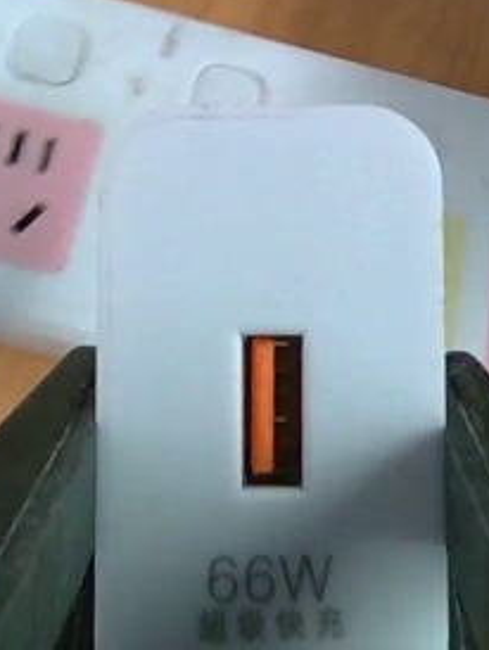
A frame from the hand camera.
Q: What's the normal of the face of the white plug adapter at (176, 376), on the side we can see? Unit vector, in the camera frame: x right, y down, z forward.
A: x=0.01, y=0.17, z=-0.99
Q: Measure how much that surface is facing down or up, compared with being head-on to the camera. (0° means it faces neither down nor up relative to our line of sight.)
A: down by 13 degrees
